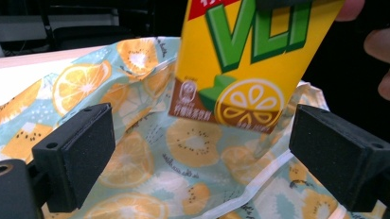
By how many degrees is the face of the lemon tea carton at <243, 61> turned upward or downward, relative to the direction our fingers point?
downward by 12 degrees
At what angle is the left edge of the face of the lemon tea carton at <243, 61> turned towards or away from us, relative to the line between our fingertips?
away from us by 2 degrees
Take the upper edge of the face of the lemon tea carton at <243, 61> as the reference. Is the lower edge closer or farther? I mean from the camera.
farther
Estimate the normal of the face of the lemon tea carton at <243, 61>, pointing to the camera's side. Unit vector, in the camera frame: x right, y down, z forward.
x=-0.02, y=0.48, z=-0.88
